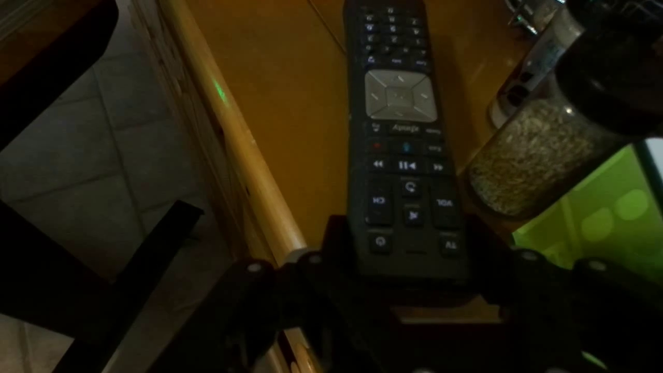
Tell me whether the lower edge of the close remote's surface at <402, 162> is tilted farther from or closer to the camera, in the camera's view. Closer.
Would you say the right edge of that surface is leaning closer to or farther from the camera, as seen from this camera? Farther.
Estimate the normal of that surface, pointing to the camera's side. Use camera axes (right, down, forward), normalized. [0.09, -0.49, -0.87]
